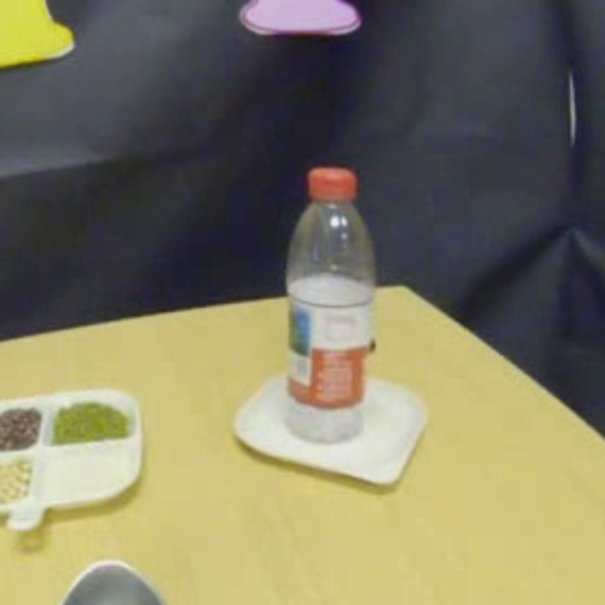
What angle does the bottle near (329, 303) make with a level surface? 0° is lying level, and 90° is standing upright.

82°

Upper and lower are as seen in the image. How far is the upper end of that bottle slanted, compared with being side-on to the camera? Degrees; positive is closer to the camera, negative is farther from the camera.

12

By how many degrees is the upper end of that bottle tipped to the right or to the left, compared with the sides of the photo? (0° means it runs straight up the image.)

1° right

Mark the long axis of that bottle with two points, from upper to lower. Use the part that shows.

(328, 167) and (323, 442)

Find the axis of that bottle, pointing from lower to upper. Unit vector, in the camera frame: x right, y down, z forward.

x=0.02, y=-0.98, z=-0.20

